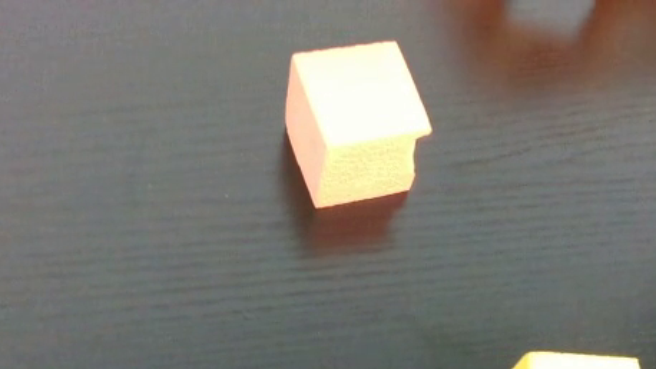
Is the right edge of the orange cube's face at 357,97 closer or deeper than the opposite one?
deeper
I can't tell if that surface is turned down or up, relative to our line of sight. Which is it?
up
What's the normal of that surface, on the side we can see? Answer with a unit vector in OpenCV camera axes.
x=0.11, y=-0.57, z=-0.81
